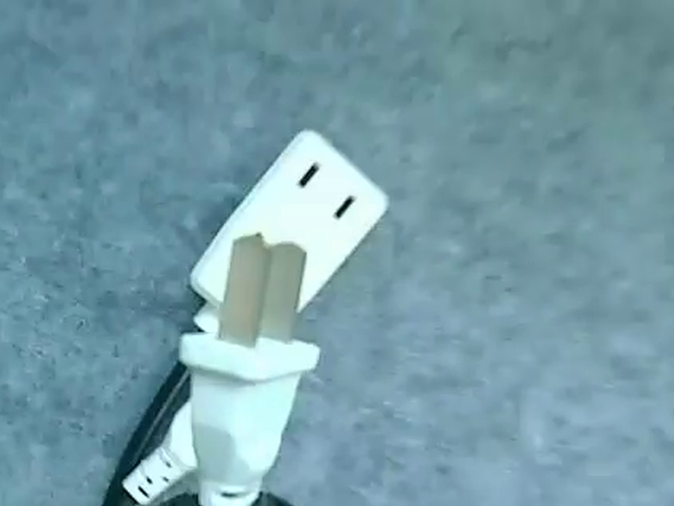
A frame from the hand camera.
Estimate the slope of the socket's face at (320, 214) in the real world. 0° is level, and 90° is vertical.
8 deg

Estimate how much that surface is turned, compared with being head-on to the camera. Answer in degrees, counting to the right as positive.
11

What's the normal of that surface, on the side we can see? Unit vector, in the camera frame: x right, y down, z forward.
[0.21, 0.02, -0.98]

